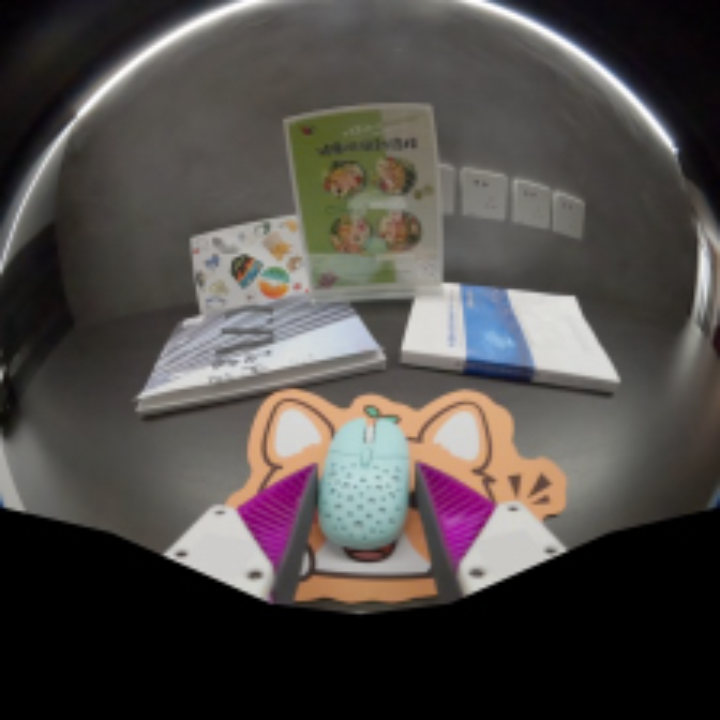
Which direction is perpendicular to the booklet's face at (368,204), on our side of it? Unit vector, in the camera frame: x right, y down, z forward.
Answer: (-0.05, 0.58, -0.81)
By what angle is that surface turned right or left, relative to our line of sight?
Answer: 2° left
